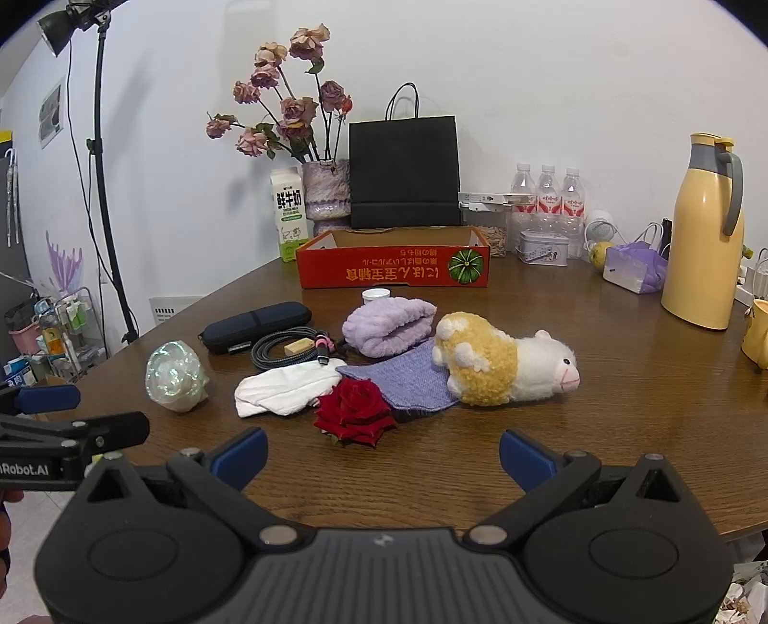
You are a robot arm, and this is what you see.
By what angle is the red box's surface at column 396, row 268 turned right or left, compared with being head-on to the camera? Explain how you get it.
Normal (right, down, forward): [-0.12, 0.41, -0.90]
Result: 6 degrees left.

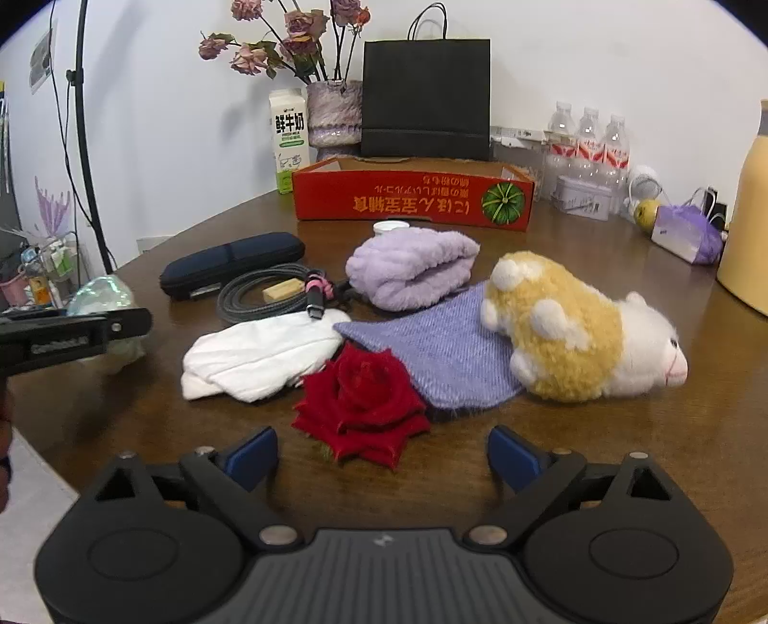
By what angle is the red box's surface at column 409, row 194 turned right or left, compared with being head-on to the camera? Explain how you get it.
Normal (right, down, forward): [-0.15, 0.53, -0.83]
Result: 5 degrees left.

